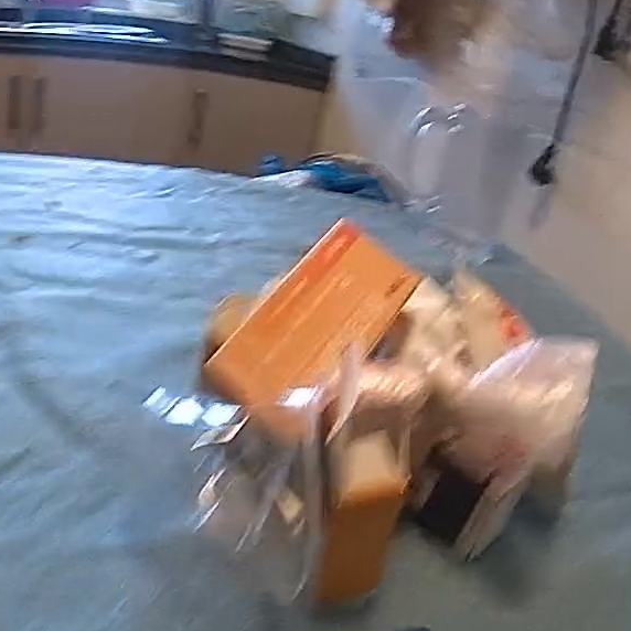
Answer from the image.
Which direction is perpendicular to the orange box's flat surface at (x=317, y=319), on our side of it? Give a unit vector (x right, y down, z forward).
x=0.24, y=-0.50, z=-0.83

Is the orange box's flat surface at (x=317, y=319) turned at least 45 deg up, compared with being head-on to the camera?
No

